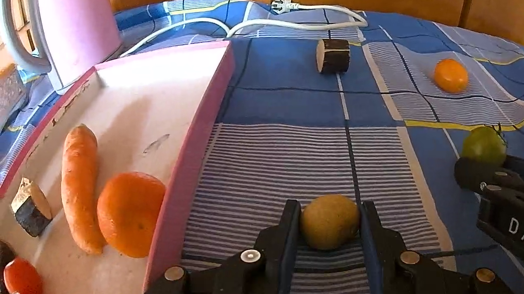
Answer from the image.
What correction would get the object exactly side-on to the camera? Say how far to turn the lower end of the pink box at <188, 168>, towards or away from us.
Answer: turn it away from us by 49°
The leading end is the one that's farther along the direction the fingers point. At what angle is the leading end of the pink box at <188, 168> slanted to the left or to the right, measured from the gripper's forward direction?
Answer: left by 8°
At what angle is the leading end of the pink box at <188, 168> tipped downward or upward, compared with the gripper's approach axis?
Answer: up by 28°
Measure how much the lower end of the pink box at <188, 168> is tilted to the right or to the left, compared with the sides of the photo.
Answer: left by 17°
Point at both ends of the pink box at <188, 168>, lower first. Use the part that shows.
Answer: <161, 292> and <235, 49>
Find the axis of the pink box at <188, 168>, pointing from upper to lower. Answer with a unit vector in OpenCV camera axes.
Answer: [-0.07, 0.70, -0.71]
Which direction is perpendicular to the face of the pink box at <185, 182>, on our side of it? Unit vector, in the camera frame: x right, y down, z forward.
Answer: [1.00, 0.02, -0.07]
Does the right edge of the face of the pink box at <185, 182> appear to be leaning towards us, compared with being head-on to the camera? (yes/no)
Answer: no
